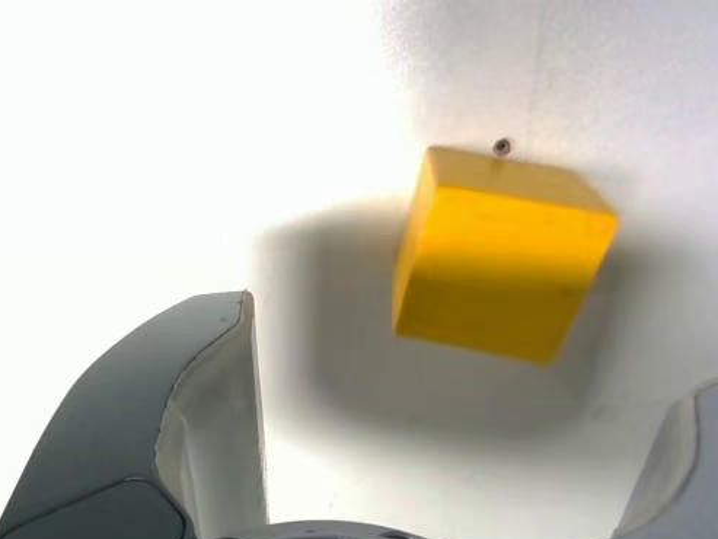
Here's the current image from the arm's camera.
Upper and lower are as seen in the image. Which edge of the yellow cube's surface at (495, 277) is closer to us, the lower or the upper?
upper
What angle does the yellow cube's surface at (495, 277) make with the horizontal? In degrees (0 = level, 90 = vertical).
2 degrees
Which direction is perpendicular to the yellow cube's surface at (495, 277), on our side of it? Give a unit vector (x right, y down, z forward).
[-0.02, 0.38, -0.92]
